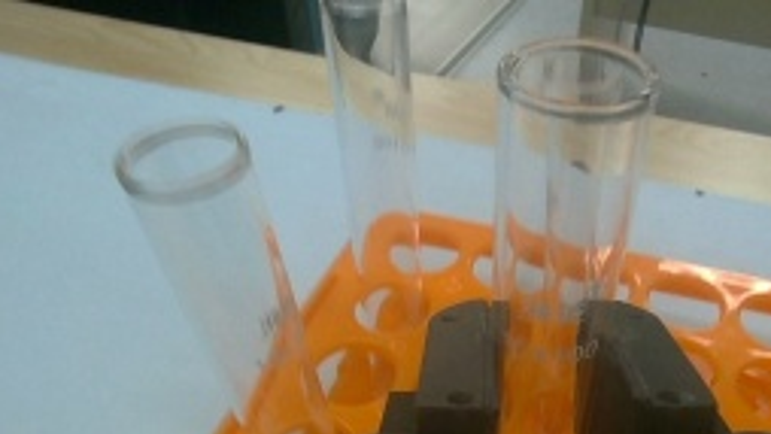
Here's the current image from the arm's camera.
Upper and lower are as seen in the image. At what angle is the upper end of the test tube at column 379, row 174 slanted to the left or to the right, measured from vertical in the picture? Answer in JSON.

{"direction": "left", "degrees": 6}

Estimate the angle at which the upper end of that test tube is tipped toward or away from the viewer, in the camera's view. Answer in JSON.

{"direction": "toward", "degrees": 40}

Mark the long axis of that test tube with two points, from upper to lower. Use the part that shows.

column 361, row 0 and column 396, row 327

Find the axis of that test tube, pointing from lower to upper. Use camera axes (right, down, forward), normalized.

[-0.07, -0.75, -0.66]

